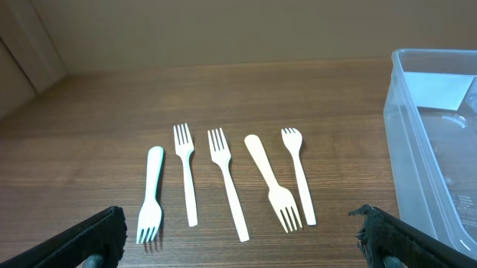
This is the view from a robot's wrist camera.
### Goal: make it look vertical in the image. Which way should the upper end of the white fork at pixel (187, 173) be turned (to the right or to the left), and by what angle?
turn it 7 degrees to the right

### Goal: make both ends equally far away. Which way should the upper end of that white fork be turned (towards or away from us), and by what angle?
turn it 46 degrees towards us

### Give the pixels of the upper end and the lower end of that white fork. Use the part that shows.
(181, 124) and (193, 226)

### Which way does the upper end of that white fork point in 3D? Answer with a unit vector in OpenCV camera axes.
(-0.24, -0.60, 0.76)

